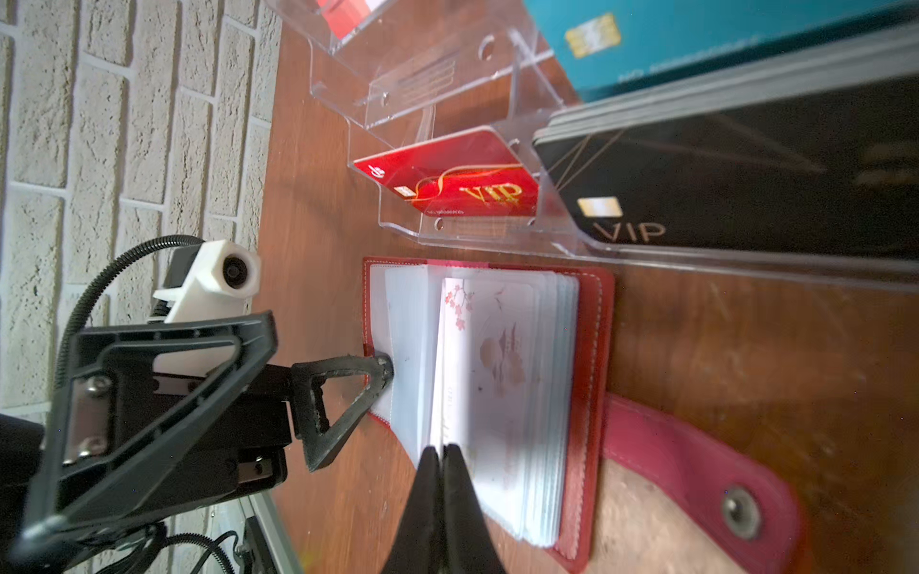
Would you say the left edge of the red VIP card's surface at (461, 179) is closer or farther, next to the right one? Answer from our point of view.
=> farther
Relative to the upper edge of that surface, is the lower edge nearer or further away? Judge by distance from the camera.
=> further away
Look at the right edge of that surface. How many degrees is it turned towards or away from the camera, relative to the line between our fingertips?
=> towards the camera by 19°
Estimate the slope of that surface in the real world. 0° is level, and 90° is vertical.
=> 74°
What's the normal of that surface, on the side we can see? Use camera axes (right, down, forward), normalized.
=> [-0.32, 0.94, -0.14]
